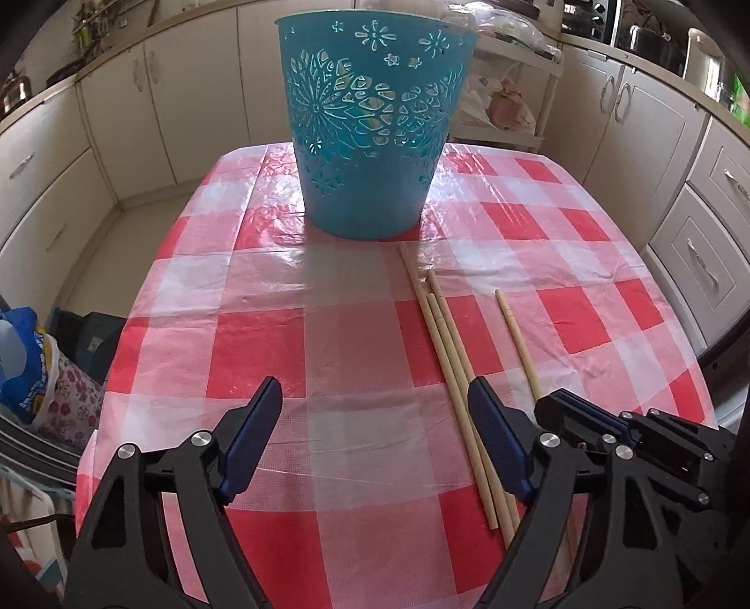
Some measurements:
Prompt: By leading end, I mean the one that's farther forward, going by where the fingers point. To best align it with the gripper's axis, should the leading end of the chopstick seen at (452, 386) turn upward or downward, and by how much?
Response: turn it down by 37 degrees

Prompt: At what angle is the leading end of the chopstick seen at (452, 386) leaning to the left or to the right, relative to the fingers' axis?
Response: left by 14 degrees

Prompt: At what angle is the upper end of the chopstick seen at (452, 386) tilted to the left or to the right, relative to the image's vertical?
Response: left by 18 degrees

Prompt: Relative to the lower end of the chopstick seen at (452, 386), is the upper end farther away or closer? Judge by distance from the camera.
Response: farther away

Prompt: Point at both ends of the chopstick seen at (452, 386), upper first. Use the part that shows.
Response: (400, 243) and (494, 529)

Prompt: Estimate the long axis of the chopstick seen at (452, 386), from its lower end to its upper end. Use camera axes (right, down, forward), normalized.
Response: [-0.19, -0.78, 0.59]

